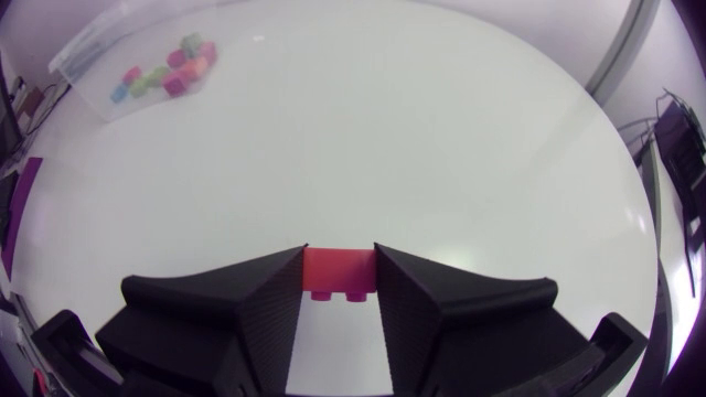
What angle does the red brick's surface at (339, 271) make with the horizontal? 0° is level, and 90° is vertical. 11°
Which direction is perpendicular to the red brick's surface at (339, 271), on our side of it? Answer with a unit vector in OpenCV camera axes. x=0.03, y=-0.27, z=-0.96
